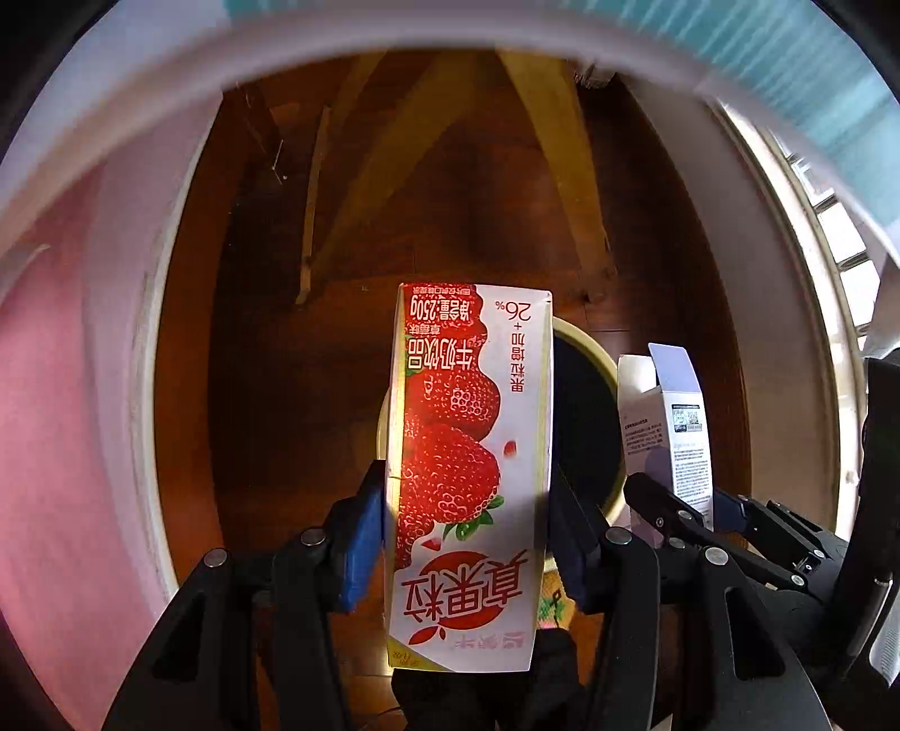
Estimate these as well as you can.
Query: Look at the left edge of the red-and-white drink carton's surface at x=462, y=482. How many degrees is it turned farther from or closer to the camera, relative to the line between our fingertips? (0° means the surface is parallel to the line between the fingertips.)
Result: Closer by 1 degree.
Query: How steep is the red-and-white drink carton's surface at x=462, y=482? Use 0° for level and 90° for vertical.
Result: 7 degrees.
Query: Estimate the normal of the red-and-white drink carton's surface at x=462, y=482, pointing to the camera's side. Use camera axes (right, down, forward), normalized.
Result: (-0.01, -0.21, -0.98)
